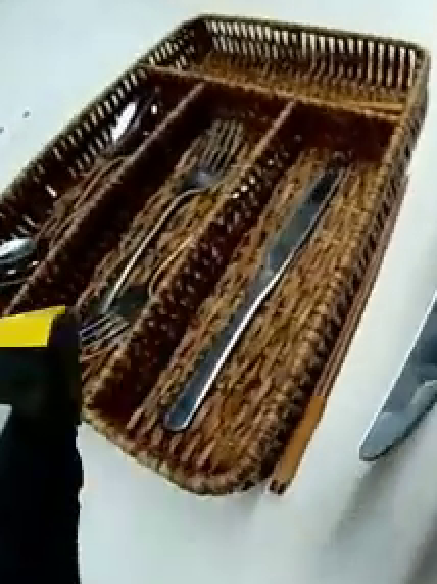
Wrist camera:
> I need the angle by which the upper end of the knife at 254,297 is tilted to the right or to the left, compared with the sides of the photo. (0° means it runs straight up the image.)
to the right by 32 deg
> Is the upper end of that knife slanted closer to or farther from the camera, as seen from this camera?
farther from the camera
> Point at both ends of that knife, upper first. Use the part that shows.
338,162 and 168,428
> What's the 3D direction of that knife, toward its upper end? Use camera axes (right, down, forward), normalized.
(0.54, -0.80, 0.25)
